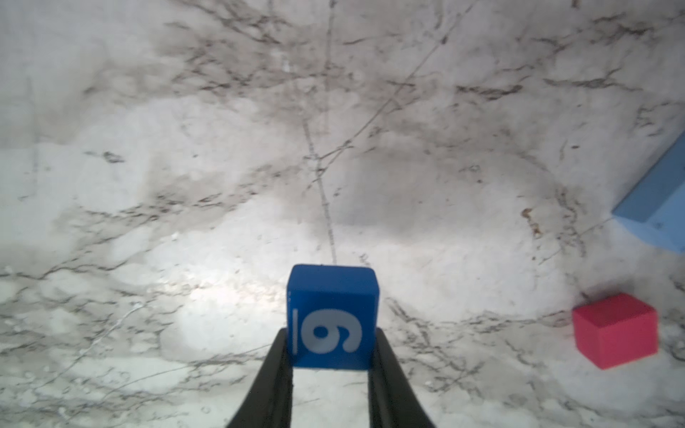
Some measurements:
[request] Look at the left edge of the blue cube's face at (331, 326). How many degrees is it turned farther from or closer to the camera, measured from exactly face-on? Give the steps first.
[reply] Normal (right, down, forward): (0.04, 0.28, -0.96)
Result: 0 degrees
